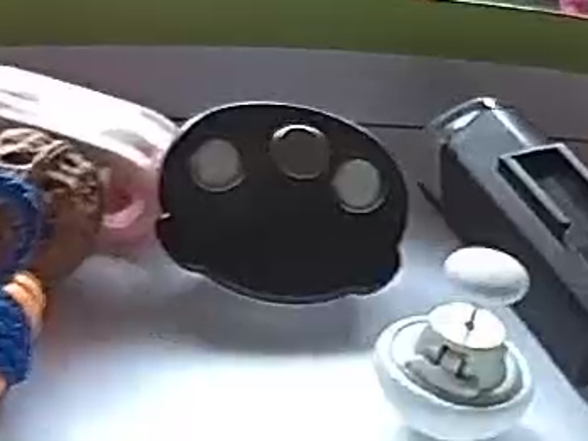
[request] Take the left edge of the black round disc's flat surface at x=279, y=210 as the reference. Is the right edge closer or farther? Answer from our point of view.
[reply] Farther
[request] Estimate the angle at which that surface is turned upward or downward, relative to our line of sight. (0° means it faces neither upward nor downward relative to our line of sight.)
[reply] 27° up
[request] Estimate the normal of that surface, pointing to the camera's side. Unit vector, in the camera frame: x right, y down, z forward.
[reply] x=0.18, y=-0.44, z=-0.88
